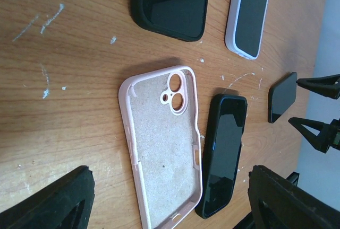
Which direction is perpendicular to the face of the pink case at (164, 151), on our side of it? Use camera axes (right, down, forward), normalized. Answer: [0.72, 0.18, -0.67]
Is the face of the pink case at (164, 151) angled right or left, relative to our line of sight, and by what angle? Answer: 47 degrees right.
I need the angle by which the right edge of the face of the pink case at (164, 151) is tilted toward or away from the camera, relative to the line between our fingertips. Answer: 46 degrees away from the camera.
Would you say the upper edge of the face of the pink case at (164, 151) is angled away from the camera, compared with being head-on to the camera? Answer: No.
